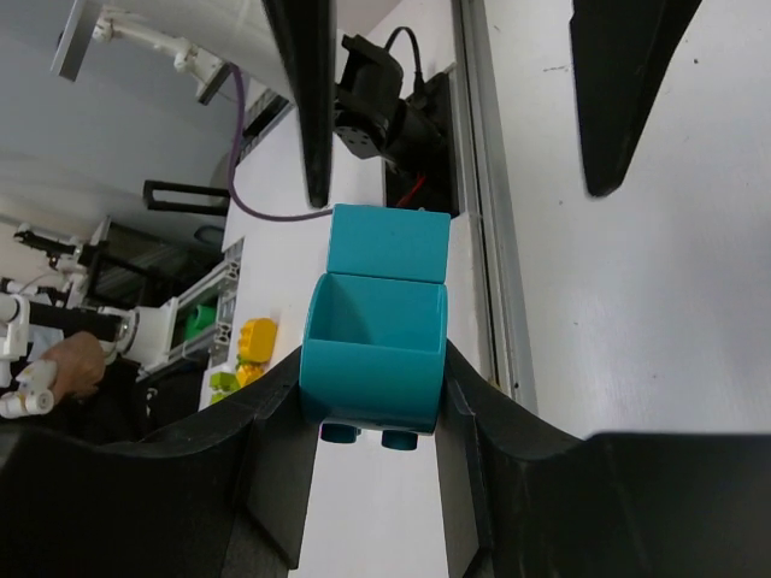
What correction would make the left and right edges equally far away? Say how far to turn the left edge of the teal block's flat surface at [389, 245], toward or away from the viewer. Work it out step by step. Normal (right, down, forward): x=-0.02, y=-0.22, z=-0.98
Result: turn it toward the viewer by 1 degree
